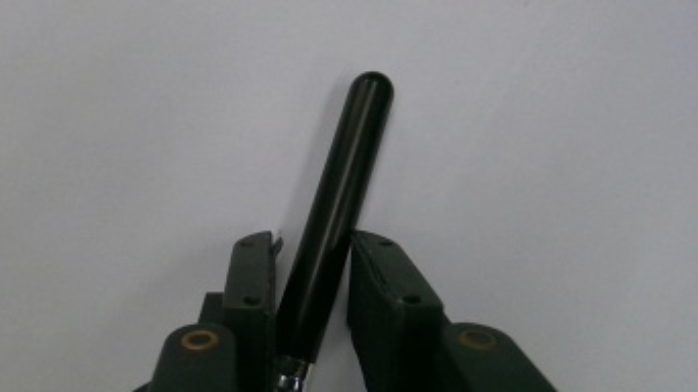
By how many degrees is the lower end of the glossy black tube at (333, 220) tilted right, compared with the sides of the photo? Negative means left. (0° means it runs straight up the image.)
-17

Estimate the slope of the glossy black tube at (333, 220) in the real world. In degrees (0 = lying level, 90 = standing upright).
4 degrees

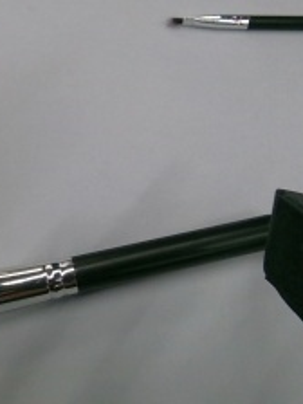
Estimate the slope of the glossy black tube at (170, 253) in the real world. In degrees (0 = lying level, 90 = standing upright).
0 degrees

